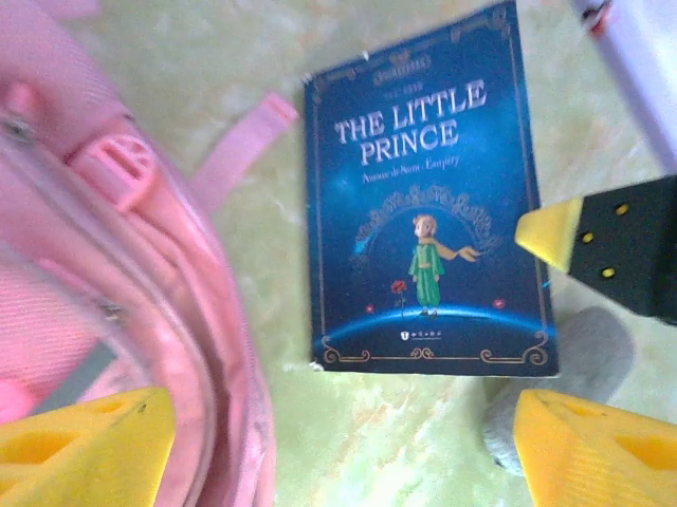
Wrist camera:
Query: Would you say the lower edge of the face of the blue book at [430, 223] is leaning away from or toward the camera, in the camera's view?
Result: toward
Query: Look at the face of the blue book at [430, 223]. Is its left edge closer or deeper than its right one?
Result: deeper
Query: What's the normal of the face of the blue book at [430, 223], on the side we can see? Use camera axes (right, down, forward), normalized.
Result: (-0.52, -0.10, -0.85)
